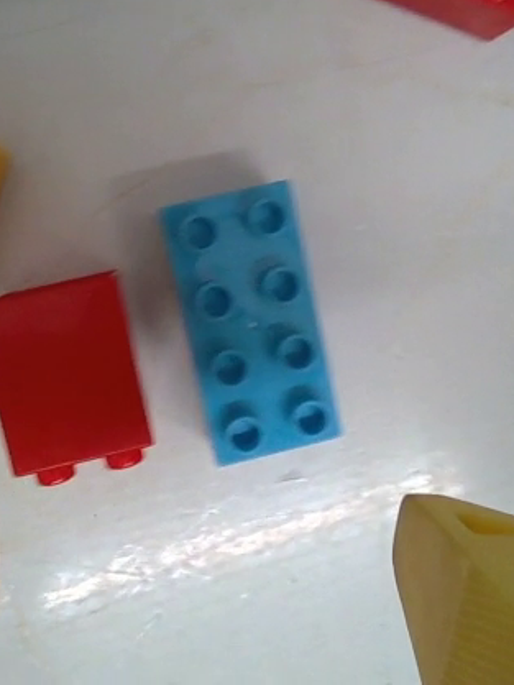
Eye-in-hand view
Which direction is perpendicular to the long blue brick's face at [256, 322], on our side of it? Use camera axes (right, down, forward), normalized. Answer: (0.20, 0.14, -0.97)
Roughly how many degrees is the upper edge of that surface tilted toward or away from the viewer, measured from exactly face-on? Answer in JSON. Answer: {"direction": "toward", "degrees": 7}
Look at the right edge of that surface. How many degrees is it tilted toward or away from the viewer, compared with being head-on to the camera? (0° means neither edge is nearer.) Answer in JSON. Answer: {"direction": "away", "degrees": 12}
